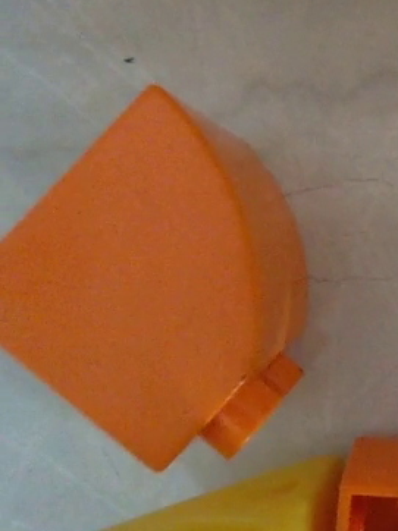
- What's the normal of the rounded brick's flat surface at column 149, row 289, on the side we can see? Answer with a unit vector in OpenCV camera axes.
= x=-0.28, y=0.06, z=-0.96
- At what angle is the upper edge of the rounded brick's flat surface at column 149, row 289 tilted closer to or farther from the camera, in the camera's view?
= Closer by 6 degrees
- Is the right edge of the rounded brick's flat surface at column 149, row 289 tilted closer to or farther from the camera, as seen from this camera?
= Closer
